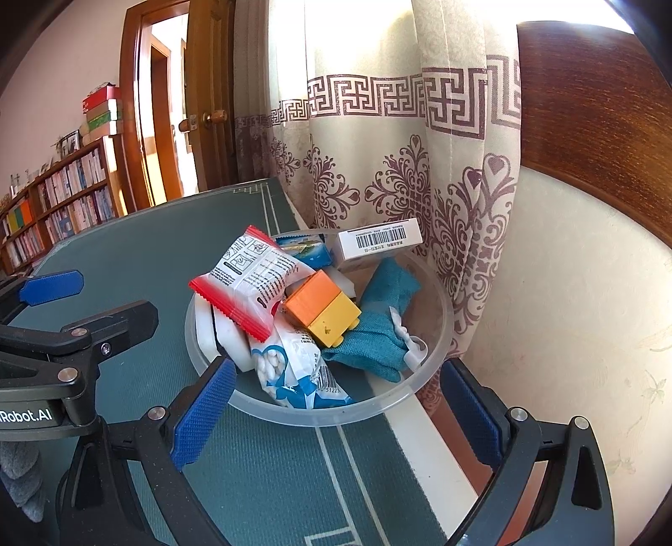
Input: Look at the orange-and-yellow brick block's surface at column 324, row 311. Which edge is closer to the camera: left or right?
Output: The left edge
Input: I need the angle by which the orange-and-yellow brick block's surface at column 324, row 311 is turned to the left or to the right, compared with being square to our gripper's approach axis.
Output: To the right by 18 deg
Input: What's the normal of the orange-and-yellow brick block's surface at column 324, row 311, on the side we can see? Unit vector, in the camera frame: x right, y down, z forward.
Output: [0.29, -0.13, -0.95]
